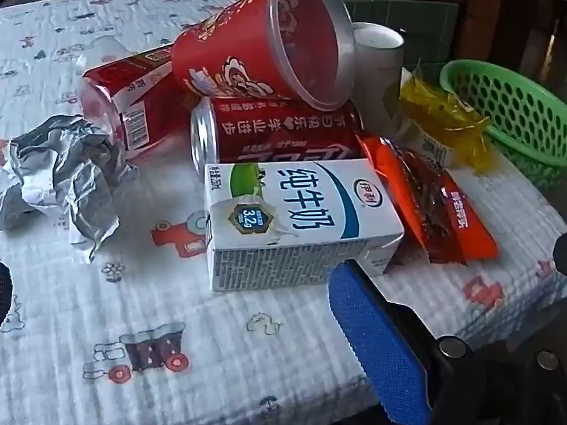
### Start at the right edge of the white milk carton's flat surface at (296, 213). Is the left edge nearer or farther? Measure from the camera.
Nearer

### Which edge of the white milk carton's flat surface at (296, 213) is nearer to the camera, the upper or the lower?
Lower

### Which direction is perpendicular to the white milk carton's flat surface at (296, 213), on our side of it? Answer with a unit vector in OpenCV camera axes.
(0.16, -0.68, -0.72)

